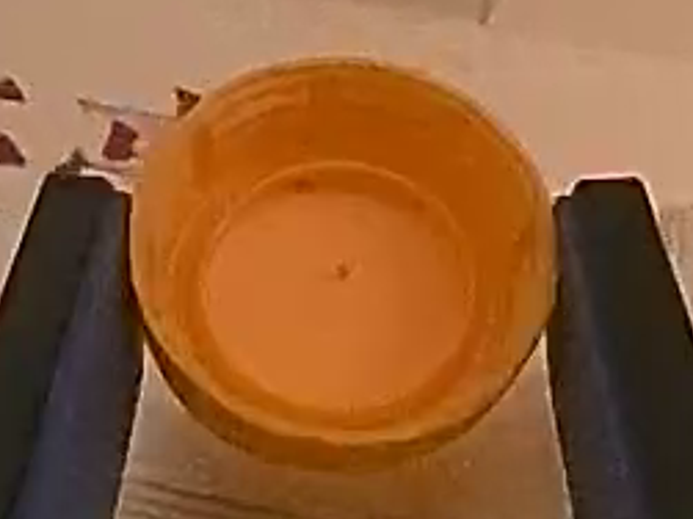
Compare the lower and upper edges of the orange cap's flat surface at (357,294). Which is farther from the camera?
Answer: Upper.
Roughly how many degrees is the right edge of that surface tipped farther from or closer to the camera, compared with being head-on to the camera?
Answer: 4 degrees closer.
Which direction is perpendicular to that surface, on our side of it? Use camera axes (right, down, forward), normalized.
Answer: (-0.08, -0.30, -0.95)
